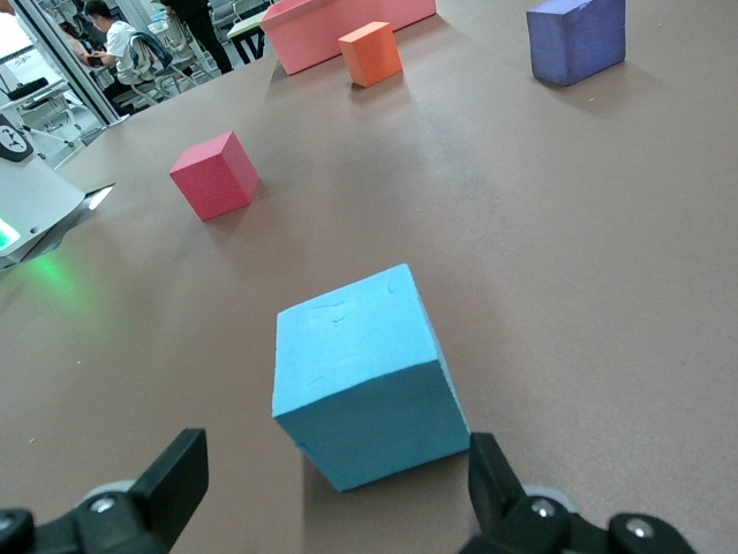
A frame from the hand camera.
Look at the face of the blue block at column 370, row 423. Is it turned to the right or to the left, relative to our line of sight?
Right
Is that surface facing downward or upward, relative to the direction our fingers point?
Down
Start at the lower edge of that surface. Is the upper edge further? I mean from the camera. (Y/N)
N
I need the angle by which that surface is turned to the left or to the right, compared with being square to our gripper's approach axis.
8 degrees right
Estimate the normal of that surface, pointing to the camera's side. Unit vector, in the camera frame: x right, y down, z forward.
x=0.13, y=0.56, z=-0.82
